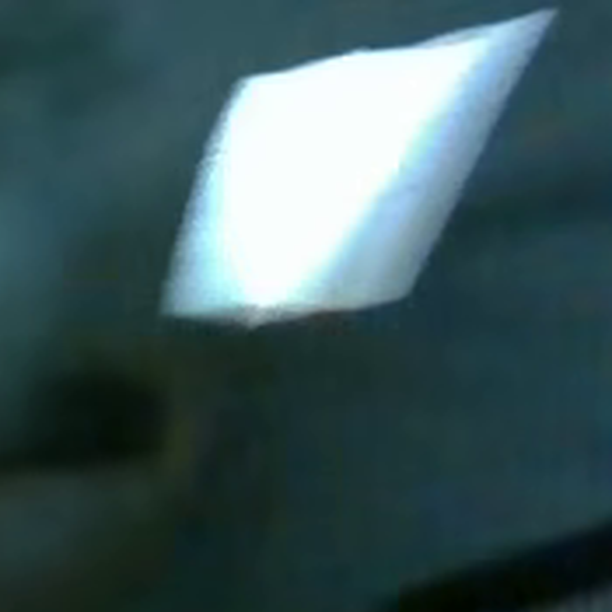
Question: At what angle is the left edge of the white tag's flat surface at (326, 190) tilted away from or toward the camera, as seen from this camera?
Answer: 3 degrees toward.

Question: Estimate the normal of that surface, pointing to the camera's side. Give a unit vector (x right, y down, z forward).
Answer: (0.04, -0.06, -1.00)

